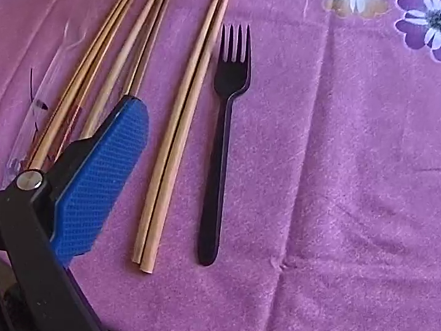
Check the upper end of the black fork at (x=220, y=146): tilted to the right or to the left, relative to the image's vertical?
right

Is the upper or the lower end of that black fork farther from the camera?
upper

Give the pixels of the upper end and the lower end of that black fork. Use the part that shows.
(x=240, y=24) and (x=205, y=266)

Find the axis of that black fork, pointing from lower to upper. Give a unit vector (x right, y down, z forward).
[0.14, -0.96, 0.24]

